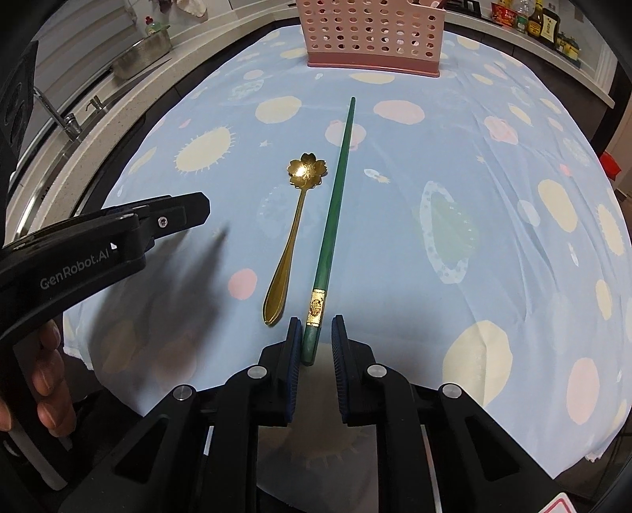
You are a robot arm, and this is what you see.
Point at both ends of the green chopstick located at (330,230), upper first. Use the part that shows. (354,97) and (305,365)
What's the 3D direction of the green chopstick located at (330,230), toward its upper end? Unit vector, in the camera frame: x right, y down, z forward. (0.18, -0.90, 0.41)
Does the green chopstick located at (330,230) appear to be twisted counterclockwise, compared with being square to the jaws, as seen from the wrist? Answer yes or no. no
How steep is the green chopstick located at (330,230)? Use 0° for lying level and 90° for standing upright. 1 deg
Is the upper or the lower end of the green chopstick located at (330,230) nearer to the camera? lower
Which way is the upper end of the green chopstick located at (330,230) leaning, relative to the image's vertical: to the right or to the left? right
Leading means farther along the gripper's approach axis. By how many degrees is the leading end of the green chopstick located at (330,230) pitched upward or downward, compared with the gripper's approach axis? 53 deg up
